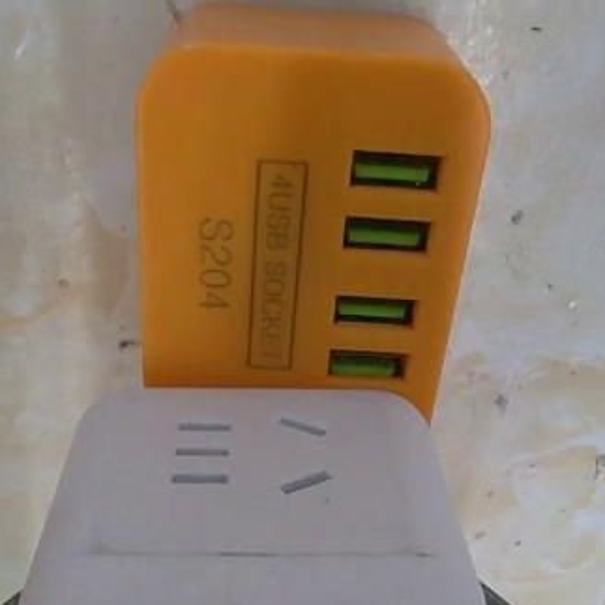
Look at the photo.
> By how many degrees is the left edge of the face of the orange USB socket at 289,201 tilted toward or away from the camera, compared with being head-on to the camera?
4 degrees toward
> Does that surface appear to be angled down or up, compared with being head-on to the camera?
down
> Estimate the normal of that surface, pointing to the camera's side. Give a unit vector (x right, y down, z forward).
(0.07, 0.44, -0.90)
